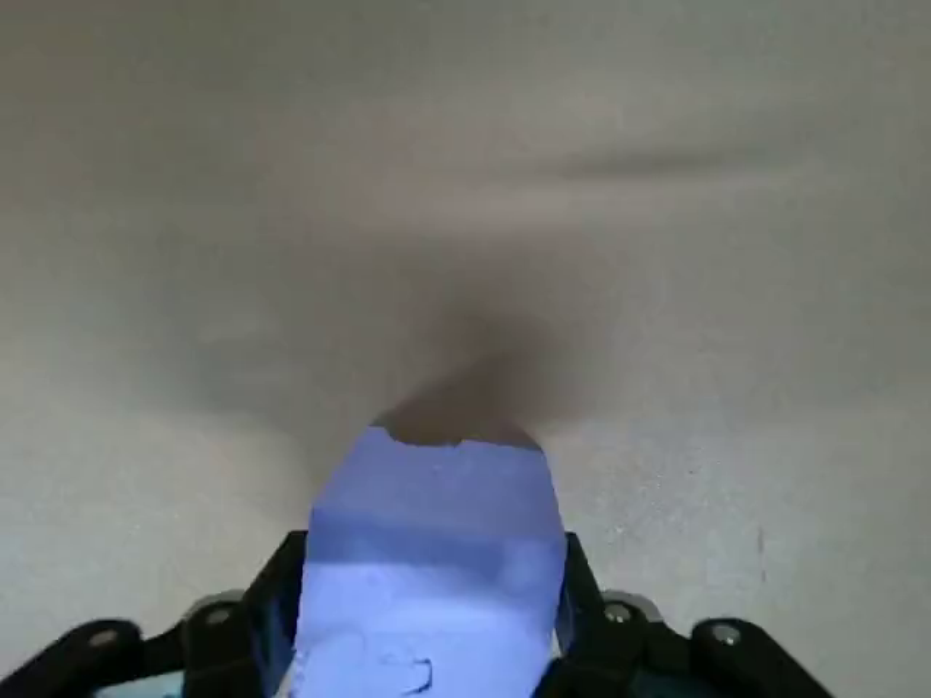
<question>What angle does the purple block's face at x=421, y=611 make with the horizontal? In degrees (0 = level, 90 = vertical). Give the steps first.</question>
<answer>Normal (right, down, forward): x=-0.02, y=0.02, z=-1.00
Up: x=-0.03, y=0.17, z=-0.99
Result: 9 degrees.</answer>
